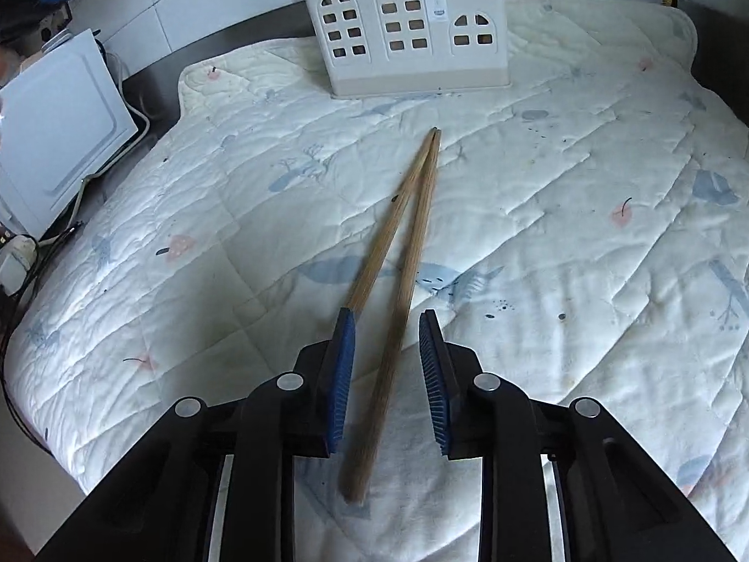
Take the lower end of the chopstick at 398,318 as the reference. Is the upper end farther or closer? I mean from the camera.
farther

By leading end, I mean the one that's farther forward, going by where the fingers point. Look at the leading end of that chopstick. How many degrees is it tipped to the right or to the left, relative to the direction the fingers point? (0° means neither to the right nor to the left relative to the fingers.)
15 degrees to the right

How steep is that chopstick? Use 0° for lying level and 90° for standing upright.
0 degrees

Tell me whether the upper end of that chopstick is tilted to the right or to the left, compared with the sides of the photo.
to the right

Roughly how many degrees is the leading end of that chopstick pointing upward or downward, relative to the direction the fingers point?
33 degrees upward

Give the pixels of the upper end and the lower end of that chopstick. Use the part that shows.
438,129 and 352,503

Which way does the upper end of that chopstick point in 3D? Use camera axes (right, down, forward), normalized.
(0.24, -0.80, 0.55)

